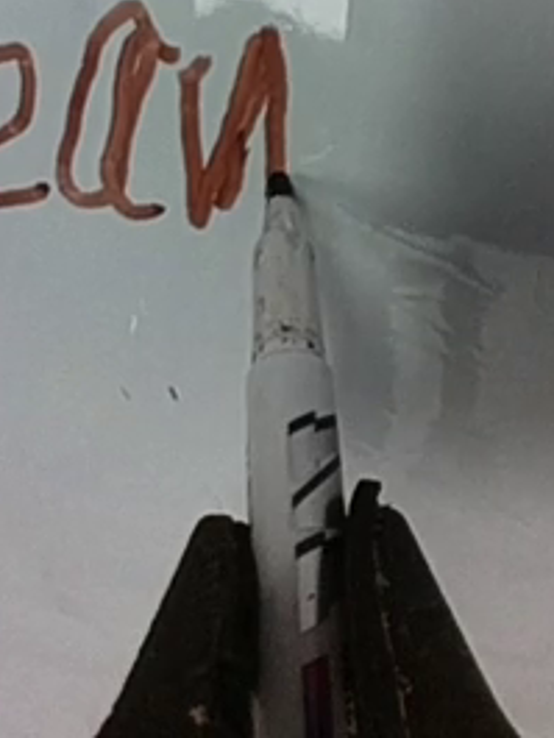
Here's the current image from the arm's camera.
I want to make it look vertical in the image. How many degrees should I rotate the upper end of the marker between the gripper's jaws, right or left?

Turn it right by 2 degrees

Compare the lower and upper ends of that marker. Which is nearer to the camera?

The lower end

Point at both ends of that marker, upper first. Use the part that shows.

(283, 173) and (300, 737)

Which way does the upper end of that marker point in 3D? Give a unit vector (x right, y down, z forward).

(-0.01, -0.71, 0.71)

